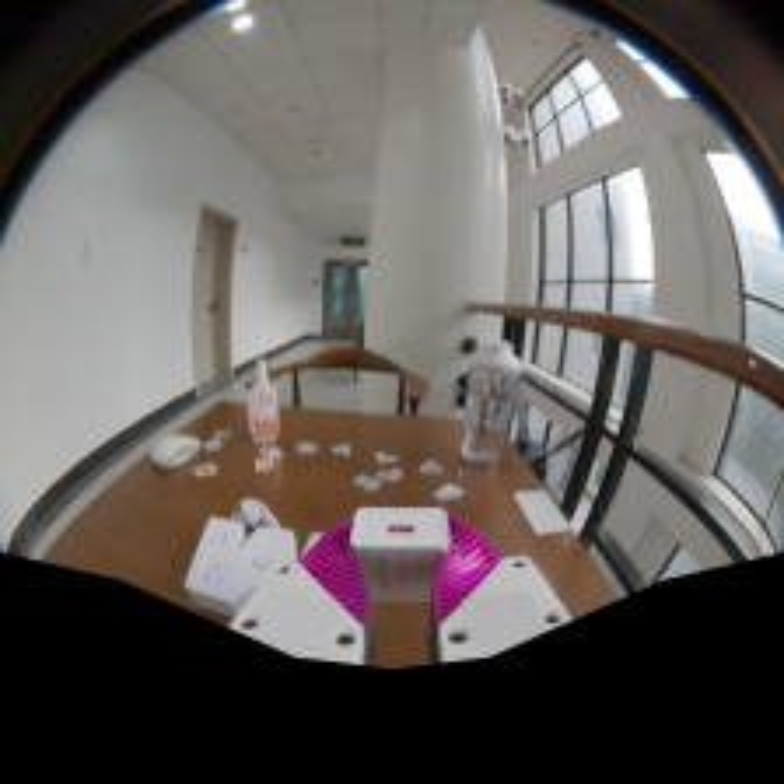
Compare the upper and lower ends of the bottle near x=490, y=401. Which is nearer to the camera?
The upper end.

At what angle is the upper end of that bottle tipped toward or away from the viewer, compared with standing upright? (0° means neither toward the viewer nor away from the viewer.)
Away from the viewer by 1°.

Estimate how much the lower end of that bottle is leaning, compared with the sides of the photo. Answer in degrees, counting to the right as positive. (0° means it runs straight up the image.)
-9

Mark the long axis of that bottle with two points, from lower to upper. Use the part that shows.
x=479, y=461 and x=498, y=340

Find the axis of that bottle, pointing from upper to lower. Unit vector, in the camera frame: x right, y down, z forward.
x=-0.06, y=0.96, z=0.26

